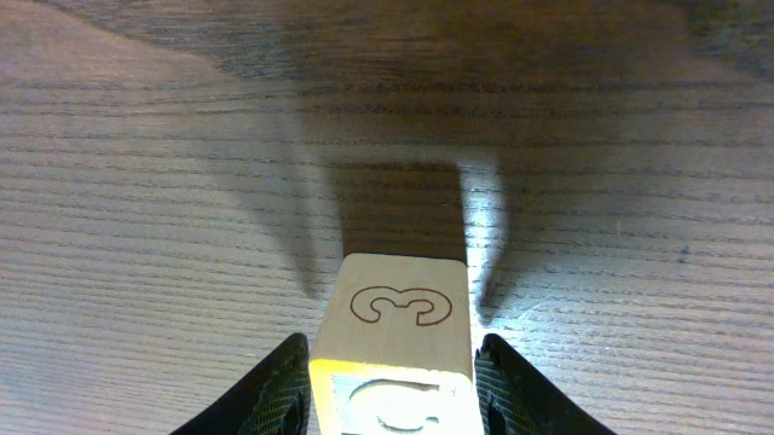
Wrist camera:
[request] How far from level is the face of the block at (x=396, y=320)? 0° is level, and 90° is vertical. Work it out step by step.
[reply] Normal (right, down, forward): [-0.02, -0.82, -0.58]
Up: [-0.14, 0.54, -0.83]
Result: 87°
